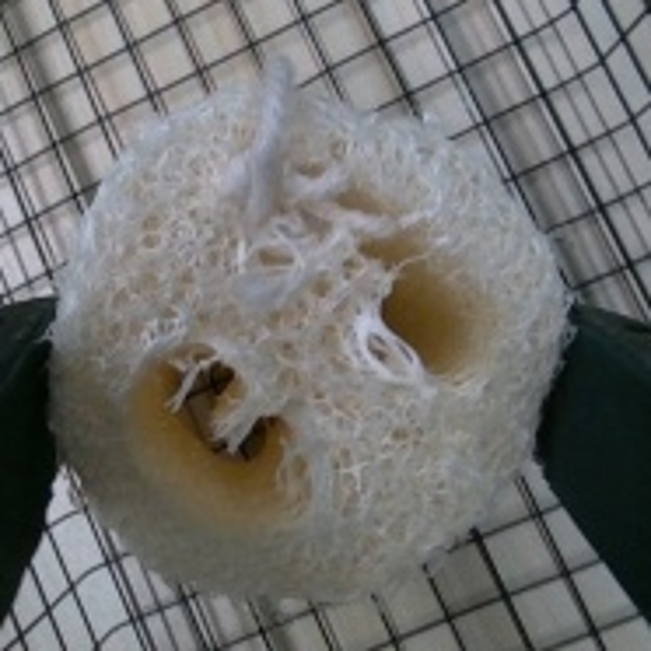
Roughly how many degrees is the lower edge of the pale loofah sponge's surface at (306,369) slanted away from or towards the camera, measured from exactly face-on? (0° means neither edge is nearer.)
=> 14 deg away.
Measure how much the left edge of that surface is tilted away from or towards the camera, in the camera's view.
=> 7 deg towards.
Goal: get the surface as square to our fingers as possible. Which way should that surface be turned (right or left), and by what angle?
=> 0 deg.
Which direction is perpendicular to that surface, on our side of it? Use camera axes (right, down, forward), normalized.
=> [0.14, 0.19, -0.97]
